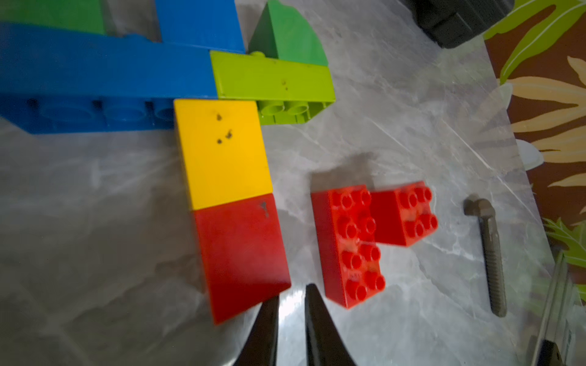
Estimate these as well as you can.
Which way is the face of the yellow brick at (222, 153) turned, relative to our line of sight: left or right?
right
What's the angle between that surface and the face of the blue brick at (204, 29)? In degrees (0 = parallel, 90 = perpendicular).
1 deg
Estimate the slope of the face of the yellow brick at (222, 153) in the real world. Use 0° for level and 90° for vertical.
0 deg
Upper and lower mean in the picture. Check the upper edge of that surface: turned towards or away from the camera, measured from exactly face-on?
away
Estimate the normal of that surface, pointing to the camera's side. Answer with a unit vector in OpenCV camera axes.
x=0.48, y=-0.14, z=-0.87
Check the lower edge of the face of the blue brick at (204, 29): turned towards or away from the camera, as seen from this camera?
towards
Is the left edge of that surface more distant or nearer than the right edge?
nearer
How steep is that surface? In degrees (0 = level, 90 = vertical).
1 deg
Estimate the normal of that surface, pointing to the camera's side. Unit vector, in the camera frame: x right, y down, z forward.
x=0.48, y=-0.15, z=-0.87
